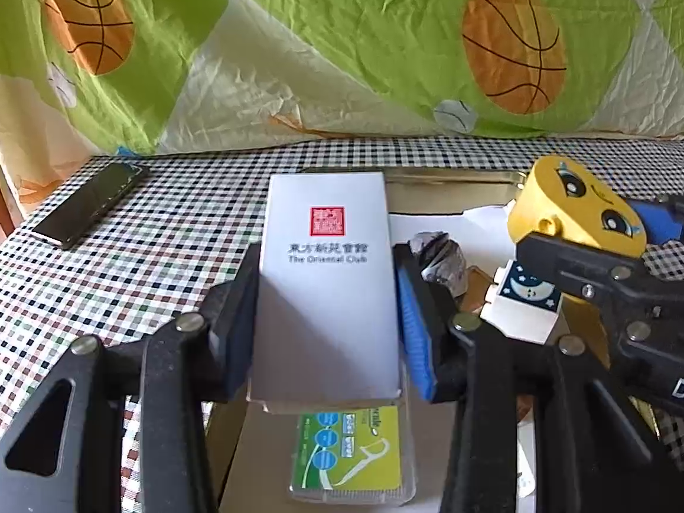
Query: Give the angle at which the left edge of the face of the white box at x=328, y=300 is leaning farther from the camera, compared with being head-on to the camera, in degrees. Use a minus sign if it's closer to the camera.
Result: 2
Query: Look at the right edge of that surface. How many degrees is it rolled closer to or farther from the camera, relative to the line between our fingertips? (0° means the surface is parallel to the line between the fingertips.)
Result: 3 degrees closer
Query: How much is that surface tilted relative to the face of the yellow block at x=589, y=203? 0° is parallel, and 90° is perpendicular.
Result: 10 degrees
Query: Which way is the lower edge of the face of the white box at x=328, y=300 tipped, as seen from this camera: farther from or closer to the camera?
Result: closer
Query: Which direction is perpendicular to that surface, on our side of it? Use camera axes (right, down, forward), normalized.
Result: (0.00, -0.42, -0.91)
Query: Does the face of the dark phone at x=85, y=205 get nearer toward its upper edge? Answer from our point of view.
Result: no
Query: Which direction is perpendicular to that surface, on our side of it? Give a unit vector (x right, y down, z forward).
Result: (0.00, -0.72, -0.69)
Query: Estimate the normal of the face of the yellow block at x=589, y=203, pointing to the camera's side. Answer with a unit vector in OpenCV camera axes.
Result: (0.06, -0.56, -0.82)
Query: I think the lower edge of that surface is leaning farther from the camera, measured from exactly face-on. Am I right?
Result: no
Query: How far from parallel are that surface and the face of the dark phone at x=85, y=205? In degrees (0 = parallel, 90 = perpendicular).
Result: 13 degrees
